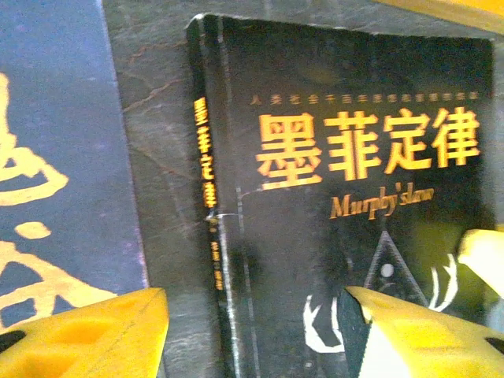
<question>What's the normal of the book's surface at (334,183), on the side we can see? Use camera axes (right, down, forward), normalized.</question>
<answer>(0.36, 0.05, -0.93)</answer>
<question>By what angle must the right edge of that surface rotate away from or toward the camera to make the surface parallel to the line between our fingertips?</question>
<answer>Turn it toward the camera by 22°.</answer>
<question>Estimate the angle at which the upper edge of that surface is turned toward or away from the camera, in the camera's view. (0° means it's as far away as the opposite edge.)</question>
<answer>Toward by 3°.</answer>
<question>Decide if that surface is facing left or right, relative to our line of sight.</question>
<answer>Right.</answer>
